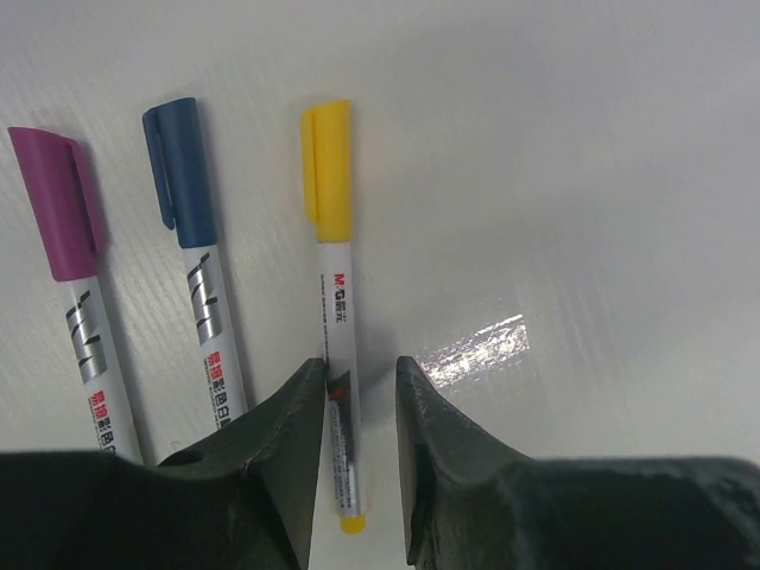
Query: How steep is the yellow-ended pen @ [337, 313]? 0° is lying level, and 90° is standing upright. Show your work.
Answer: Ends: upper [323, 101]; lower [353, 533]
Axis, lower to upper (right, down, forward): [-0.05, -0.98, -0.19]
Up: [0.14, 0.17, -0.98]
Result: 1 degree
